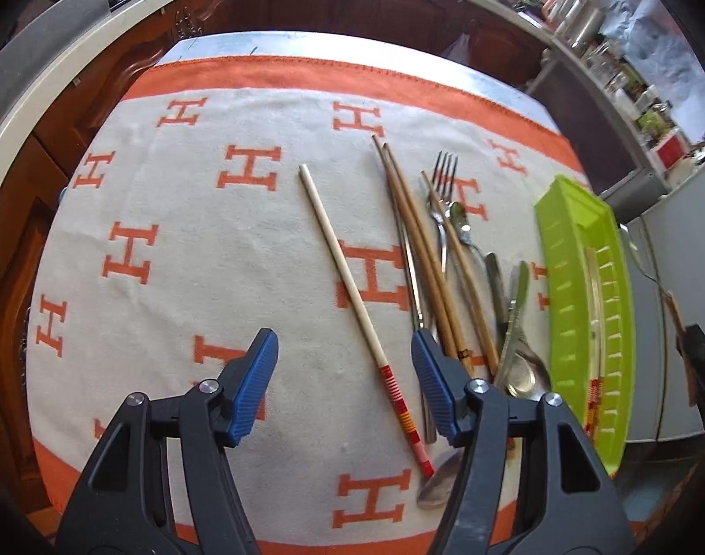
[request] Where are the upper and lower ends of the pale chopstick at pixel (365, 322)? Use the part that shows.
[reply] (301, 164) and (429, 476)
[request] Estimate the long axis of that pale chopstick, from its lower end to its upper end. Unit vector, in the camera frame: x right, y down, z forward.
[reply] (-0.37, -0.91, 0.20)
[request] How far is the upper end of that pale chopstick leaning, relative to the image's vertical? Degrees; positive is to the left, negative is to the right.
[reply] 22
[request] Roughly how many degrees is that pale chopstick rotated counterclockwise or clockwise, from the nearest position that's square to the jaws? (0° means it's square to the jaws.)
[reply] CCW by 25 deg
